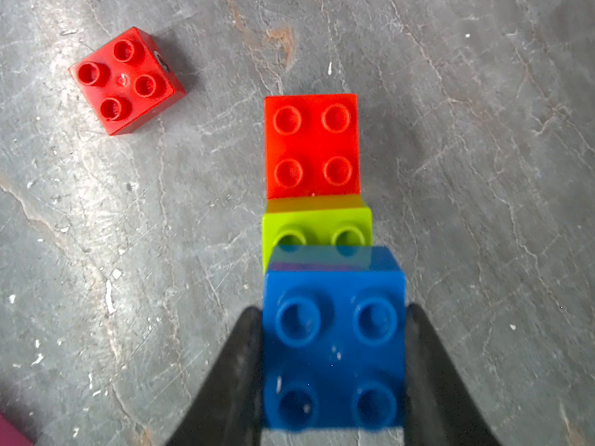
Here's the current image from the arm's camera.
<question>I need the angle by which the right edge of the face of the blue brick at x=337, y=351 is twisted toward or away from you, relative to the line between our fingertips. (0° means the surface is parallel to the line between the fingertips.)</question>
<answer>2° away</answer>
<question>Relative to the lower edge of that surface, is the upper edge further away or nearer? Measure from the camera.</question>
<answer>nearer</answer>
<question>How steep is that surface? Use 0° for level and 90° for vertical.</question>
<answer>9°</answer>
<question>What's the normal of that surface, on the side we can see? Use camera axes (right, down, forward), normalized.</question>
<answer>(-0.05, 0.11, -0.99)</answer>
